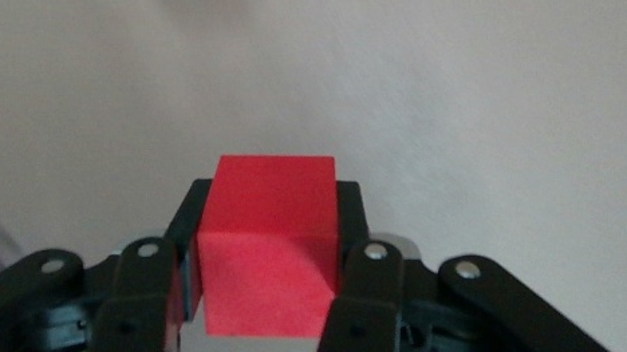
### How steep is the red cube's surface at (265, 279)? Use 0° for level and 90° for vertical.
5°

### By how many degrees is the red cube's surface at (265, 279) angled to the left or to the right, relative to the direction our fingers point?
1° left

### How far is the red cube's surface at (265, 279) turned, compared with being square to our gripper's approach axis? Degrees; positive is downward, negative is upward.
11

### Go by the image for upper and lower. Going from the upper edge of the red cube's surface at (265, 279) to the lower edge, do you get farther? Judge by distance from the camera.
Yes

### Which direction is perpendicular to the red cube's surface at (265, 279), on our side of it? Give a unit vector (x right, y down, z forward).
[0.00, 0.52, -0.85]

